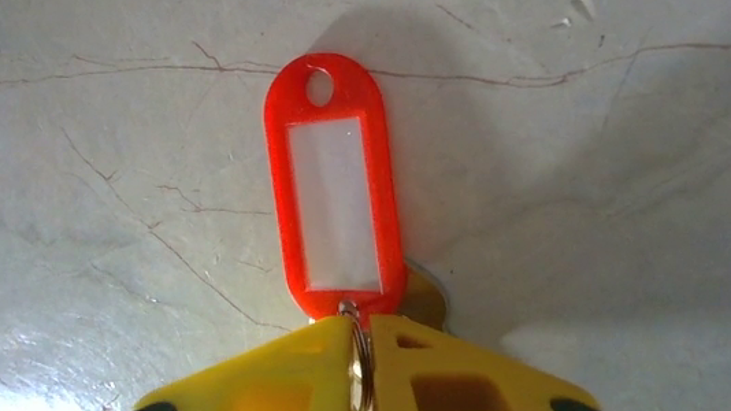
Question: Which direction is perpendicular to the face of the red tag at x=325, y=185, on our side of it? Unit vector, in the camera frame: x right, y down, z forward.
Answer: x=-0.35, y=0.28, z=-0.90

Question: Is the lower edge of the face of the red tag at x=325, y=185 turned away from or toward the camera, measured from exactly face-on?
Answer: away from the camera

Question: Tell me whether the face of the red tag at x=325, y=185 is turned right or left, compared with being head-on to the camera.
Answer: left

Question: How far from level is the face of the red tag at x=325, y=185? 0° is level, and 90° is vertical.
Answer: 1 degree

